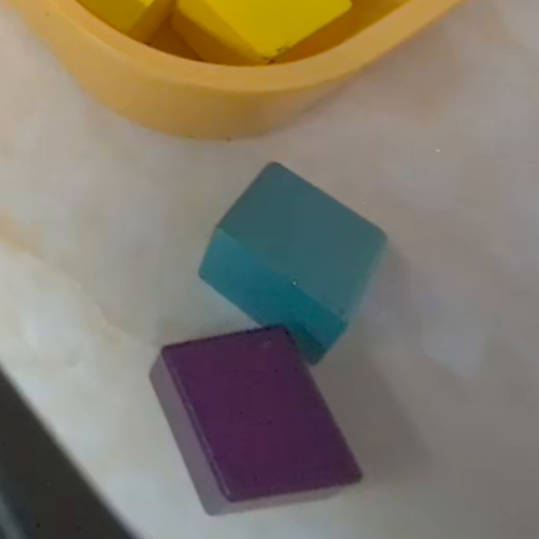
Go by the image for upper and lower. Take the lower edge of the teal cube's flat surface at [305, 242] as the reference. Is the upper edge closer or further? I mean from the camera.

Further

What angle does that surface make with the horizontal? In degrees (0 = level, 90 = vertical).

42 degrees

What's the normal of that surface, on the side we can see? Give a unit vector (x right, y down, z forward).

x=0.50, y=-0.74, z=-0.45

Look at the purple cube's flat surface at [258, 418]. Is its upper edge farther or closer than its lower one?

Farther

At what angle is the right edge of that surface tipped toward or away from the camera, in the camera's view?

Away from the camera by 12 degrees

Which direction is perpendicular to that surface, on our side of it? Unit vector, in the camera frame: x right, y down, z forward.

x=0.21, y=-0.27, z=-0.94

